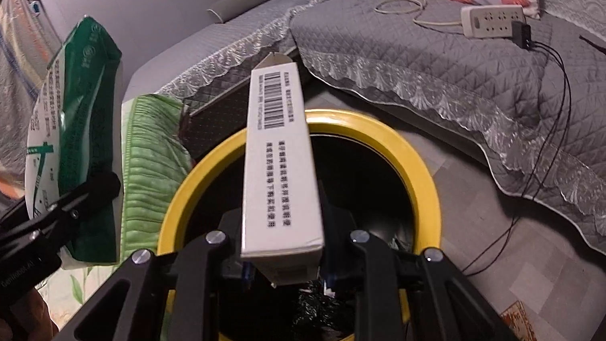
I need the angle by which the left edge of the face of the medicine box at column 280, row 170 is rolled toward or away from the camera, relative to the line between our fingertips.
away by 6 deg

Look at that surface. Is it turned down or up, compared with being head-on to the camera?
up

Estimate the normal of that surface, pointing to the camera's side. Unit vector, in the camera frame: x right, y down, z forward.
[-0.04, -0.55, -0.83]

